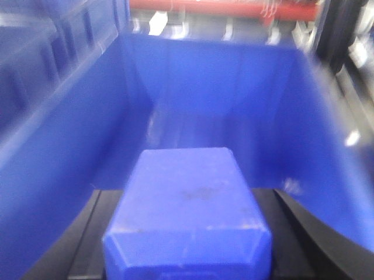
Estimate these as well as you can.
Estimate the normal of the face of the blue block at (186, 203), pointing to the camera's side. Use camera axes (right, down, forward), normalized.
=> (-0.05, -0.92, -0.40)
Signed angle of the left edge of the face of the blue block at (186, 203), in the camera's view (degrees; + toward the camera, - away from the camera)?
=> -5
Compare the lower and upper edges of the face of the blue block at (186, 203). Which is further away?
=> Upper.
